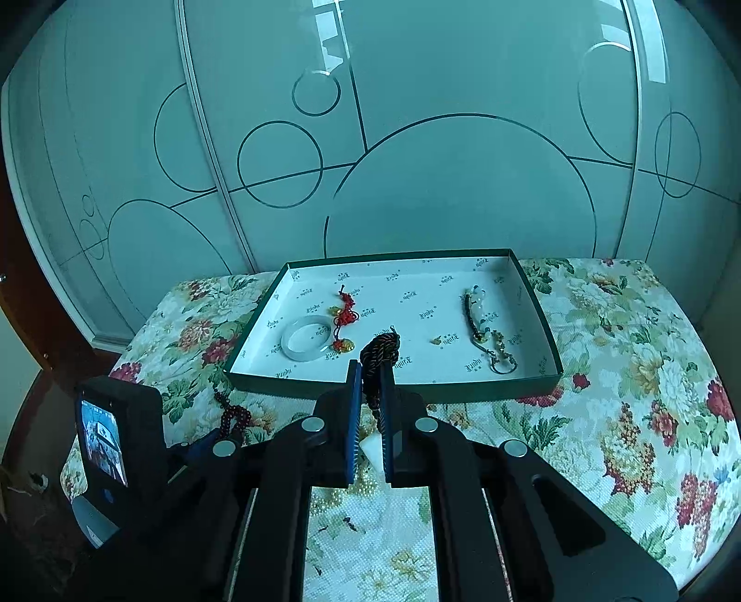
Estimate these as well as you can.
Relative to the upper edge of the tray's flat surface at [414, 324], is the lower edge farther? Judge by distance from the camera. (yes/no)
No.
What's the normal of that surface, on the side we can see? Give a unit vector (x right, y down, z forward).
x=-0.16, y=-0.76, z=-0.63
